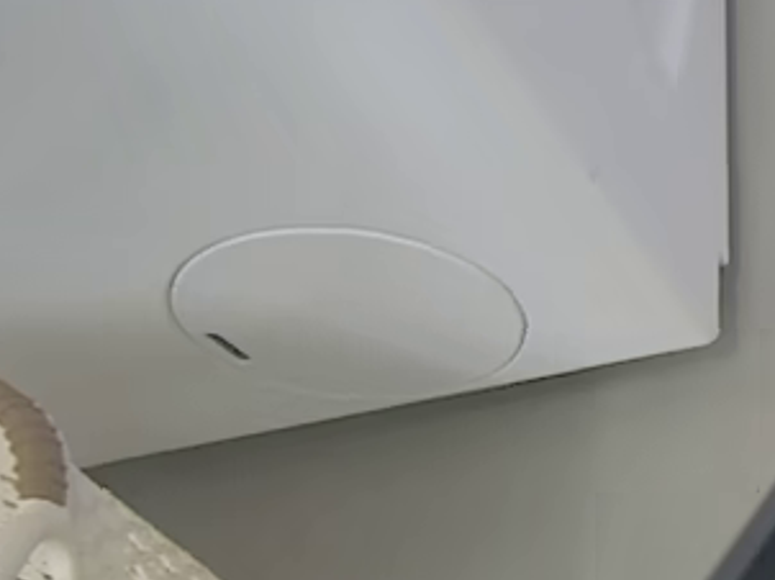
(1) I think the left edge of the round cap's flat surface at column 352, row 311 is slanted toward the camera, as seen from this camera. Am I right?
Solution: No
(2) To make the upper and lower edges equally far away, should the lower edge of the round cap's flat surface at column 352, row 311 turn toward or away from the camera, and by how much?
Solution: Turn it toward the camera by 59°
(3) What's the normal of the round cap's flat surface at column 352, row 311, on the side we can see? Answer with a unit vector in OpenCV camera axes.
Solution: (-0.10, 0.84, -0.53)
